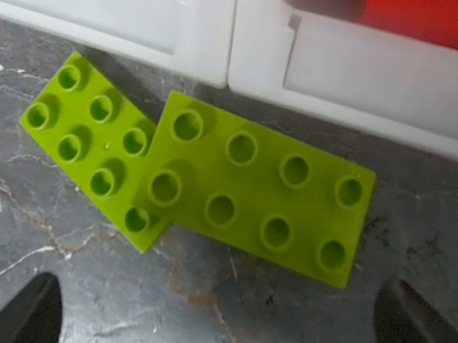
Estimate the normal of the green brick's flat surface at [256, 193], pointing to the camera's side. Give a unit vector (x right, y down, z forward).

x=0.05, y=0.10, z=-0.99

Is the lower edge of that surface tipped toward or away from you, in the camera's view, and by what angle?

Away by 8°

